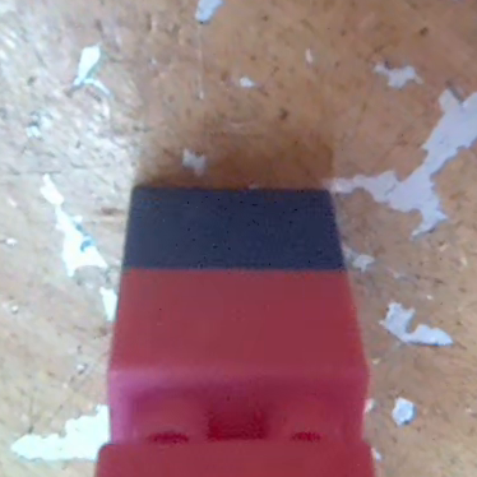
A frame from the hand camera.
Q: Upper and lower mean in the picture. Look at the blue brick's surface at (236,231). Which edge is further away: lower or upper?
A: The upper edge
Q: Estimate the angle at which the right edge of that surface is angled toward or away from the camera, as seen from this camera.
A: 4° away from the camera
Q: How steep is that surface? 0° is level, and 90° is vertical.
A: 88°
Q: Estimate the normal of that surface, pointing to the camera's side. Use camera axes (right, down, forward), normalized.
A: (0.04, -0.84, -0.54)
